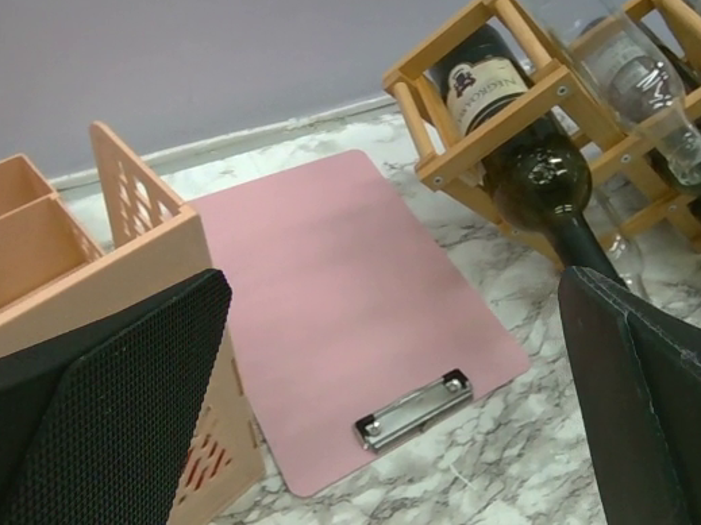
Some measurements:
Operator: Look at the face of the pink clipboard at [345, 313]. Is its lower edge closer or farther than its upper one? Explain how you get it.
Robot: Normal (right, down, forward): [0.01, -0.62, -0.78]
Result: Closer
